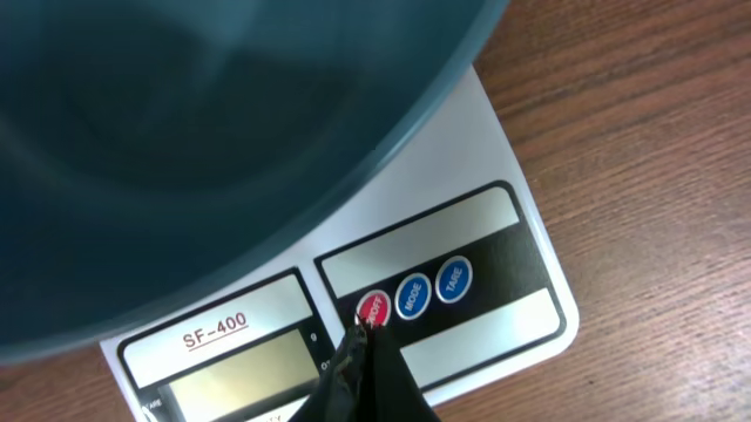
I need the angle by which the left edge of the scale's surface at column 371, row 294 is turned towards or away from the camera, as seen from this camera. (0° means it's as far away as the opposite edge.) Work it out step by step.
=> Normal (right, down, forward): x=-0.02, y=0.03, z=-1.00
Result: 2° away from the camera
